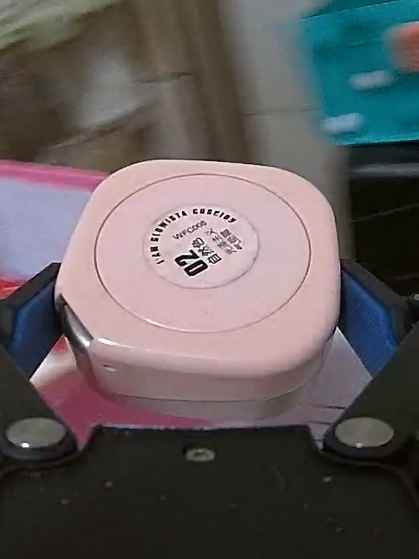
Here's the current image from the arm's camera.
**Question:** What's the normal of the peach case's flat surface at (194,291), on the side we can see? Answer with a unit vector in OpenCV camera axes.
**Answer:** x=-0.01, y=-0.56, z=-0.83

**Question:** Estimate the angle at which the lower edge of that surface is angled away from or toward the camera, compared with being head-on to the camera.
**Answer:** 32 degrees toward the camera

